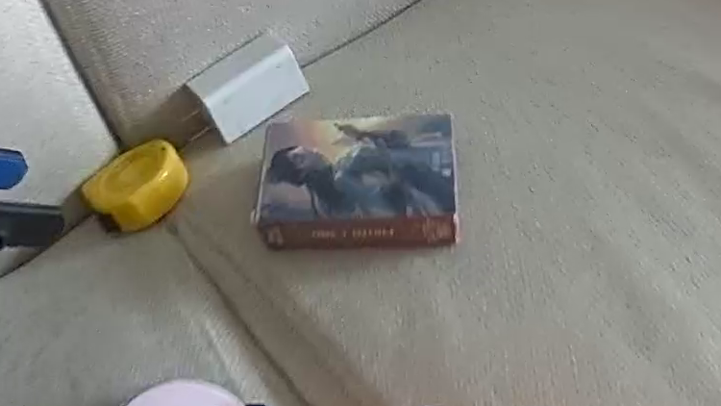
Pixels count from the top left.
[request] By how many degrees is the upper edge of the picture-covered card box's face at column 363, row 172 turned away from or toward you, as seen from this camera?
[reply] 33° away
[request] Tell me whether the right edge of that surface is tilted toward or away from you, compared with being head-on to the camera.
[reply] toward
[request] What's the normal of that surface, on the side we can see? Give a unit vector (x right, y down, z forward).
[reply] x=-0.14, y=-0.50, z=-0.85
